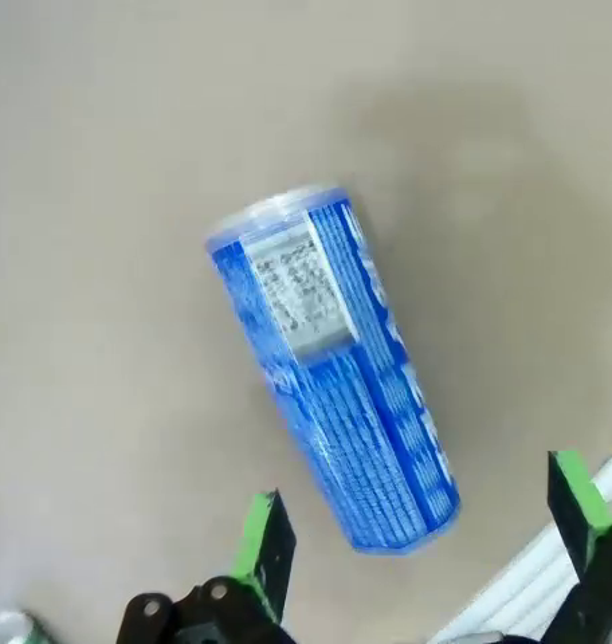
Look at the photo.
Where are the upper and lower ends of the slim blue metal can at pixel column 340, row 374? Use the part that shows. column 272, row 196 and column 415, row 549
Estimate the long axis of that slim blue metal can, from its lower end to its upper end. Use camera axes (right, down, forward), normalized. x=-0.37, y=-0.91, z=-0.18
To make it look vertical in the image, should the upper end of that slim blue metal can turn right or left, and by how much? turn it 22° right
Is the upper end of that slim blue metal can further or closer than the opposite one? closer
